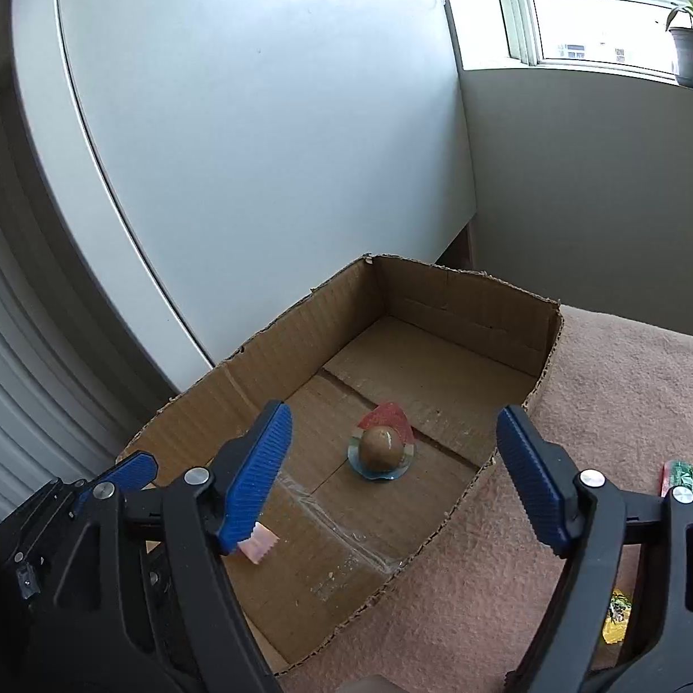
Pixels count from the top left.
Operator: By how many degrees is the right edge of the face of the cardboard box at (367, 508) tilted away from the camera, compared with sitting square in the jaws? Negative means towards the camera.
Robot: -11
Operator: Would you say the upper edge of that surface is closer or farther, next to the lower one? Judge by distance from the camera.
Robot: farther
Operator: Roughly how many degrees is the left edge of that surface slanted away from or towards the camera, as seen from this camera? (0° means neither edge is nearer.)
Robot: away from the camera by 15°
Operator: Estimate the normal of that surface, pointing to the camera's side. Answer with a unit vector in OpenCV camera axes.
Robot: [-0.27, -0.70, -0.66]
